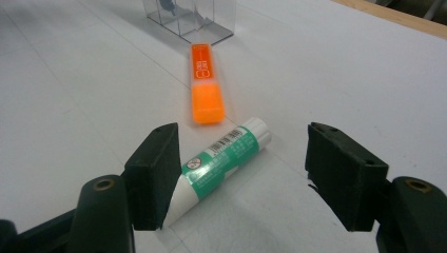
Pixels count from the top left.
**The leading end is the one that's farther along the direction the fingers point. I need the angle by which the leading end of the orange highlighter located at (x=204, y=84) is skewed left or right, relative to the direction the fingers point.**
9° left

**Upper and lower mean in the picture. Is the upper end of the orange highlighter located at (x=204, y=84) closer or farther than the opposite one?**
farther

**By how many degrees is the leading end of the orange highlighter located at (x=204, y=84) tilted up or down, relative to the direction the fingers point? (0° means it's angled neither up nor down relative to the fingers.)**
31° up

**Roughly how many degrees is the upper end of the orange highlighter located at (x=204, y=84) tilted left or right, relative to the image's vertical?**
8° left

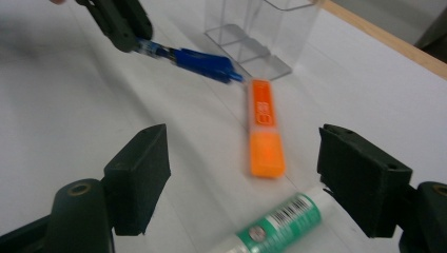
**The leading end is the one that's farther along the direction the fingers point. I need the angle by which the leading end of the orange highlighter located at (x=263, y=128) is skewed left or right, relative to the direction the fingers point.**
3° right

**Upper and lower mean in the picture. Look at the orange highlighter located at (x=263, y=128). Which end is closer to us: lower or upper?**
lower

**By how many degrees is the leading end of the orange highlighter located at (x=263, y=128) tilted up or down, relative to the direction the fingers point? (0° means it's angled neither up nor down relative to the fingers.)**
32° up

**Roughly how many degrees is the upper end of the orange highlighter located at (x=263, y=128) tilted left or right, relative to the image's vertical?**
5° left

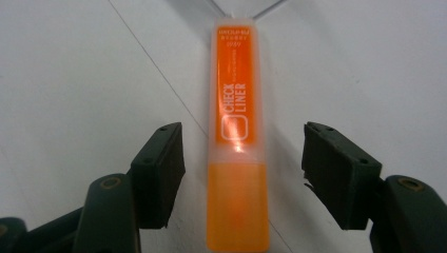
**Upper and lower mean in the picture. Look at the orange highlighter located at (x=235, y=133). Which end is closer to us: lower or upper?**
lower

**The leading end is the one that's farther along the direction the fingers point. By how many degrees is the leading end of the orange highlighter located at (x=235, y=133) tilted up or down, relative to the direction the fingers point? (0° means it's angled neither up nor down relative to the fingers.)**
56° up

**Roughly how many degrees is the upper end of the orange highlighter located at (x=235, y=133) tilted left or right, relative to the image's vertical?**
2° left

